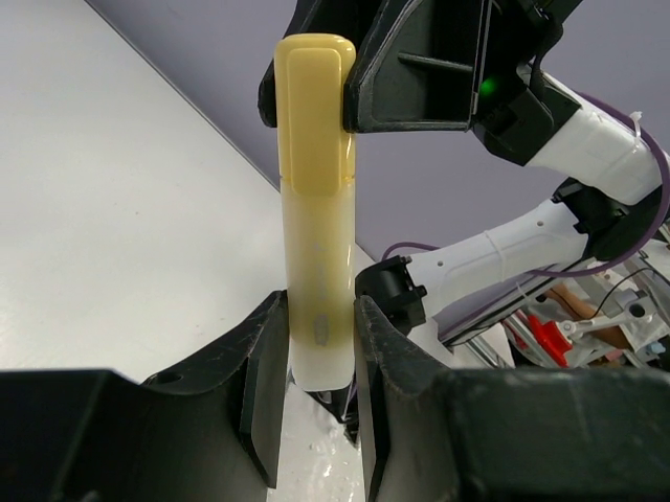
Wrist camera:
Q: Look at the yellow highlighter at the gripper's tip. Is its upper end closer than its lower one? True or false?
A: true
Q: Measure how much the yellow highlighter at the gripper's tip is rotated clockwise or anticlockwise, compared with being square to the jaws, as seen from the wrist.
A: 1° anticlockwise
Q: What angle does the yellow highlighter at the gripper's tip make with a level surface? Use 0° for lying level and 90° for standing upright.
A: 44°
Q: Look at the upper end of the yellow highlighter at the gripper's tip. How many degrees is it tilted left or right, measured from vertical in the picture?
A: 2° left
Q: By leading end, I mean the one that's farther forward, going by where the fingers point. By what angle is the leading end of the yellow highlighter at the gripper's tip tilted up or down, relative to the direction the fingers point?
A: 63° up
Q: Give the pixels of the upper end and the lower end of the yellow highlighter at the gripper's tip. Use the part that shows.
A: <310, 33> and <325, 390>
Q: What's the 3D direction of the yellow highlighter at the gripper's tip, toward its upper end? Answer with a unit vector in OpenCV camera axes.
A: x=-0.02, y=-0.92, z=-0.39
